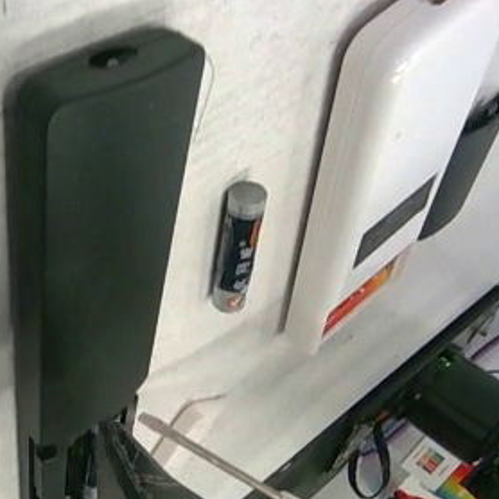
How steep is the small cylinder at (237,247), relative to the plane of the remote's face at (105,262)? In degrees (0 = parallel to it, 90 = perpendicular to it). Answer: 0 degrees
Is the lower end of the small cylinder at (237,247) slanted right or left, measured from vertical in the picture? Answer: Left
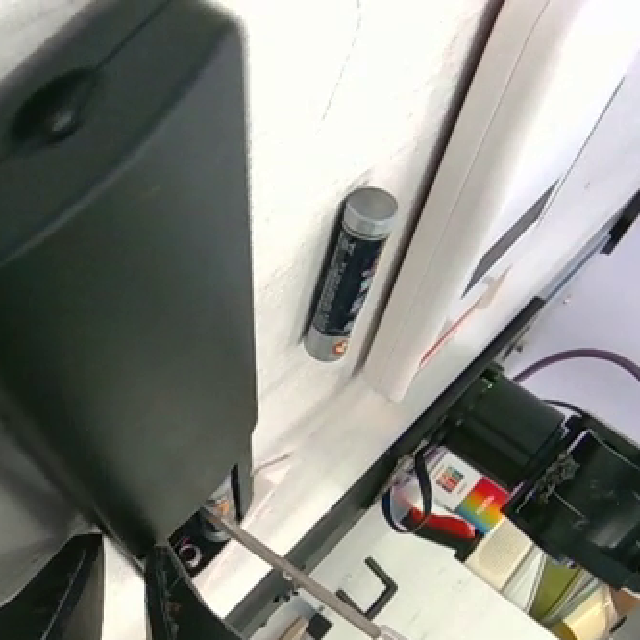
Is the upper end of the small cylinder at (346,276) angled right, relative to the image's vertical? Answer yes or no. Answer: Yes
